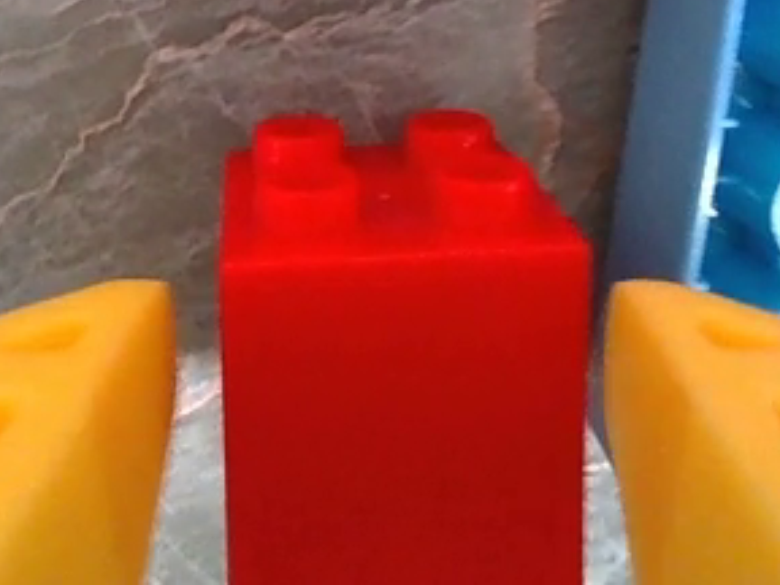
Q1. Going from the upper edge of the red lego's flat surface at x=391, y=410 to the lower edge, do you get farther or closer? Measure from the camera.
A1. farther

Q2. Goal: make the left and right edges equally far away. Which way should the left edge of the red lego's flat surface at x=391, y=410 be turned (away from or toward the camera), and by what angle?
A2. turn it away from the camera by 8°

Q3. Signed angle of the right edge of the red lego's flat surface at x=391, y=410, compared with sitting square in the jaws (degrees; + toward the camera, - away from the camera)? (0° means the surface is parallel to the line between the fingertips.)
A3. -8

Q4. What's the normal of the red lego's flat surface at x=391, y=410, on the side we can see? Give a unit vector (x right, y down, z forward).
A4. (0.12, 0.37, -0.92)

